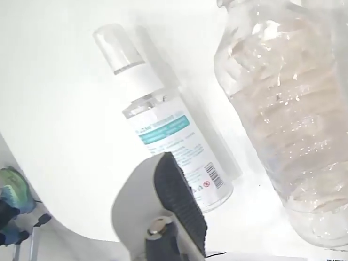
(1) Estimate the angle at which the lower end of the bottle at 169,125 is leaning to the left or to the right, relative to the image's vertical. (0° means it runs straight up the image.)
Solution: To the right by 35 degrees
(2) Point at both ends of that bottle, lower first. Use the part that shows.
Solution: 223,201 and 101,26
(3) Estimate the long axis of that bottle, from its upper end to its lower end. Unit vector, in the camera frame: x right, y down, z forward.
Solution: (0.54, 0.84, 0.02)
